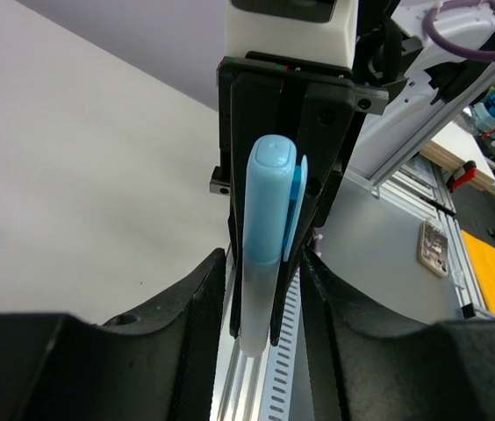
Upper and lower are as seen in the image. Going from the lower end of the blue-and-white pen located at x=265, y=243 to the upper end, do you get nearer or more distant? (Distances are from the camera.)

nearer

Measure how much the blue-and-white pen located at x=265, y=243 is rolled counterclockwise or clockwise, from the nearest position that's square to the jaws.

clockwise by 6 deg

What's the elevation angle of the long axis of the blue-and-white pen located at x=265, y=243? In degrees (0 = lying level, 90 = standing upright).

67 deg

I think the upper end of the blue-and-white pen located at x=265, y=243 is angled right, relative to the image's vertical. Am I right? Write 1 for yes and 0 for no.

1

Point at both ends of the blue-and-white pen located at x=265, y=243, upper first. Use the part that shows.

x=281, y=135 and x=249, y=356

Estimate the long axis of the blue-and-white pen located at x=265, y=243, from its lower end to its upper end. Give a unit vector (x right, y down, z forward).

[0.06, -0.74, -0.67]

